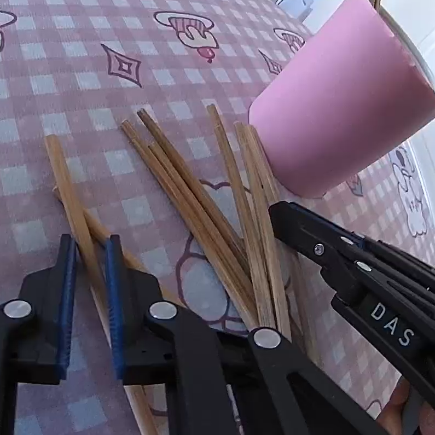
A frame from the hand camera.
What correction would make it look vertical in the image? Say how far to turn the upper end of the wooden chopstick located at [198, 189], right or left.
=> Turn it right by 35 deg
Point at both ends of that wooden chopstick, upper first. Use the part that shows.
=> [139, 110] and [252, 271]
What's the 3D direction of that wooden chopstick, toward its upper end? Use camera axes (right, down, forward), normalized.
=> [-0.57, -0.82, -0.08]
